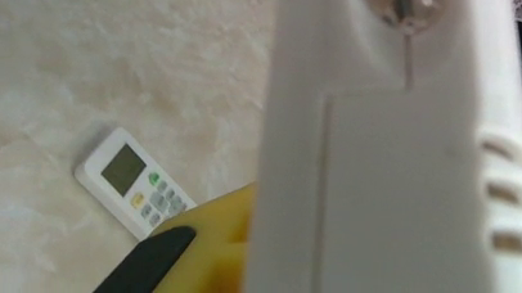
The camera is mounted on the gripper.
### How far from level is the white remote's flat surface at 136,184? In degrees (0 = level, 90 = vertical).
1 degree

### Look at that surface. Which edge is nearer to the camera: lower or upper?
lower

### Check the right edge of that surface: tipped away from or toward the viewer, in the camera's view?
away

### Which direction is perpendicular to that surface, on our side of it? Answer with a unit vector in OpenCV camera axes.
(0.74, -0.36, -0.58)

